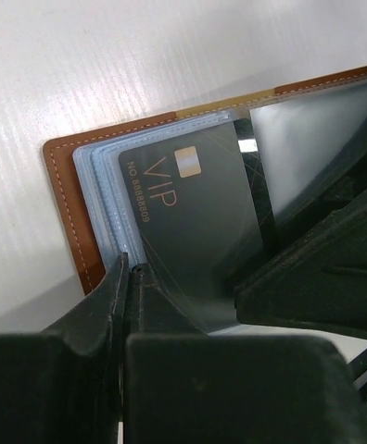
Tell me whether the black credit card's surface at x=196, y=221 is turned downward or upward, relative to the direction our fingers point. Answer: up
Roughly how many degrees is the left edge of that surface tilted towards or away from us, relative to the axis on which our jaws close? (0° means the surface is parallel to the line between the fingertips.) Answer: towards by 7 degrees
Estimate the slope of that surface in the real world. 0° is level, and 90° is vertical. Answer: 18 degrees
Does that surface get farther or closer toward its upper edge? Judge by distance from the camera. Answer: closer
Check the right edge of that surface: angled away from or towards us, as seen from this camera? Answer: away
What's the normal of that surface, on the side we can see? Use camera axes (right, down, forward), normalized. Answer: [0.20, 0.15, -0.97]
